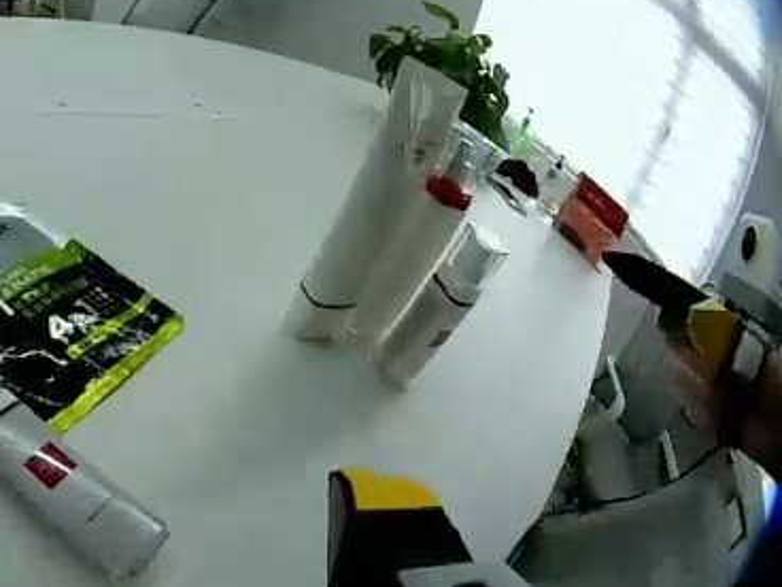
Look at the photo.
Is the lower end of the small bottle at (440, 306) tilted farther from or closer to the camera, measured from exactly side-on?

farther

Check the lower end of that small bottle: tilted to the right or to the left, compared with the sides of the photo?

left

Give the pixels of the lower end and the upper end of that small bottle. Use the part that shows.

(383, 377) and (490, 231)

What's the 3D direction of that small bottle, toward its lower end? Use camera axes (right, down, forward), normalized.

[-0.54, 0.73, 0.42]

